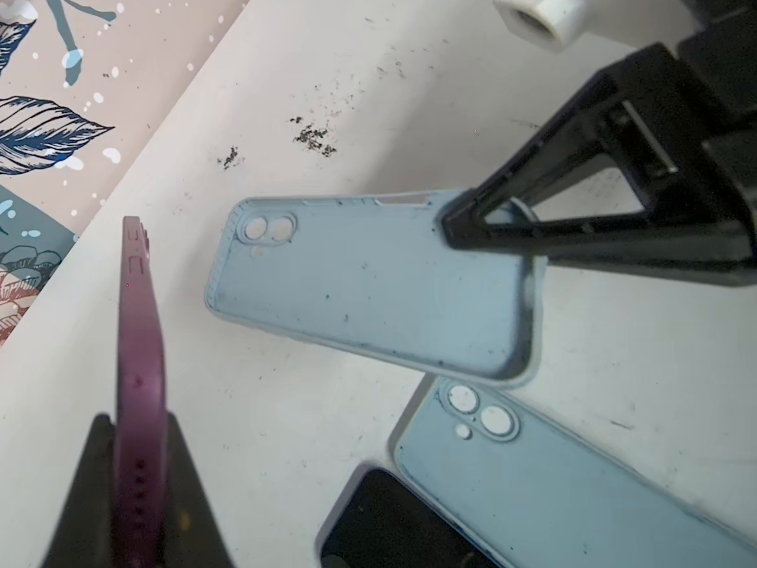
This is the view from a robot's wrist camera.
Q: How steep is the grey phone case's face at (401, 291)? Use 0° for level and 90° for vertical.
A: 3 degrees
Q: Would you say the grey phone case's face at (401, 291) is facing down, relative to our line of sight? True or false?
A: false
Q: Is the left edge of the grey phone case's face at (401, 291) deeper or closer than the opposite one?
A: deeper
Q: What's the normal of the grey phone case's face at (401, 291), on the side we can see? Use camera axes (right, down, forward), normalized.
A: (-0.22, -0.31, -0.92)
